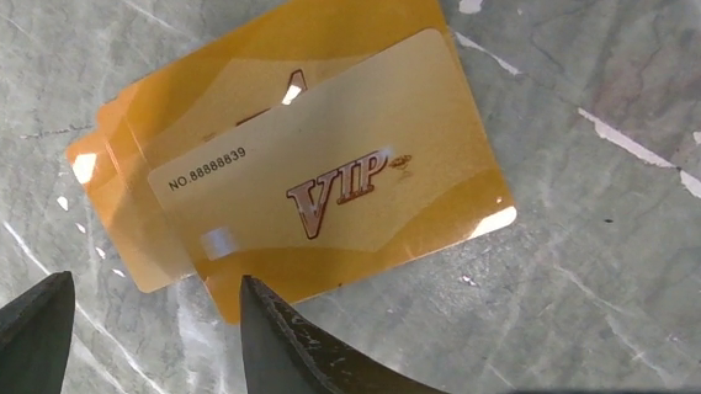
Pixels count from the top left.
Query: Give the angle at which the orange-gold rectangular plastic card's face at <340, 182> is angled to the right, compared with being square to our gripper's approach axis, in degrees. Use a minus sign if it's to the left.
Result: -19
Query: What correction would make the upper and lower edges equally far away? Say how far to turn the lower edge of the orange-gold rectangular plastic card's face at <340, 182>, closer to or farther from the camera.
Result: turn it closer to the camera by 12 degrees
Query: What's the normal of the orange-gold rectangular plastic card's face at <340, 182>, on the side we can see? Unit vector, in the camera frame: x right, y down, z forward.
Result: (0.02, 0.24, -0.97)
